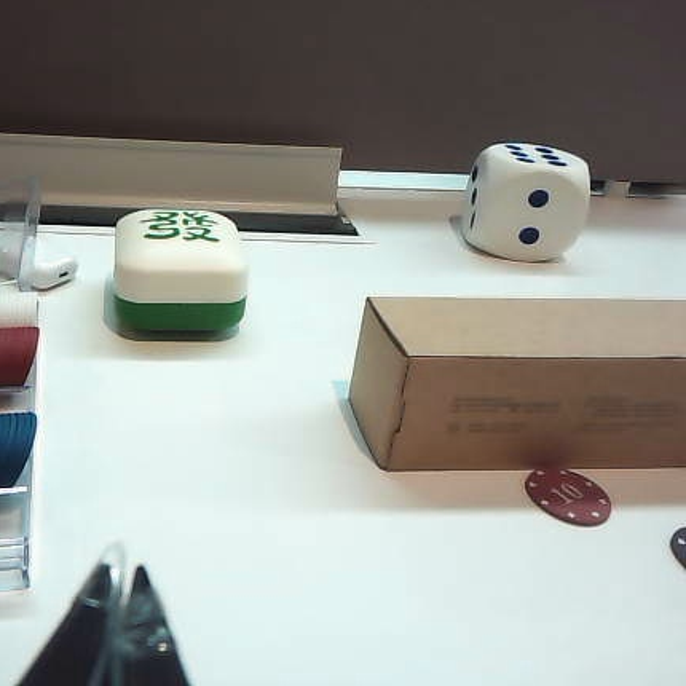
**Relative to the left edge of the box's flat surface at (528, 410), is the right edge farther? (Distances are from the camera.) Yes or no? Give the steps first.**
Normal (right, down, forward): x=0.26, y=0.47, z=-0.84
Result: yes

